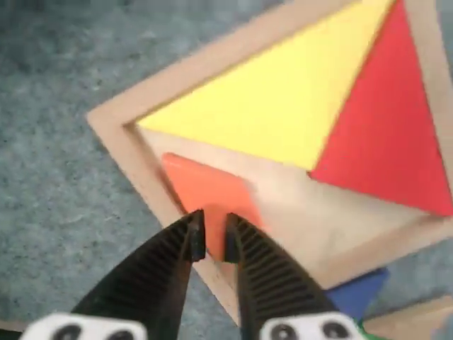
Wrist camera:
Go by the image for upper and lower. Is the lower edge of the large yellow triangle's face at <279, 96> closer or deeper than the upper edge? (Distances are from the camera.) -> Deeper.
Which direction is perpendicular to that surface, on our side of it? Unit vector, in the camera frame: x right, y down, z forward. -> x=0.06, y=0.39, z=-0.92
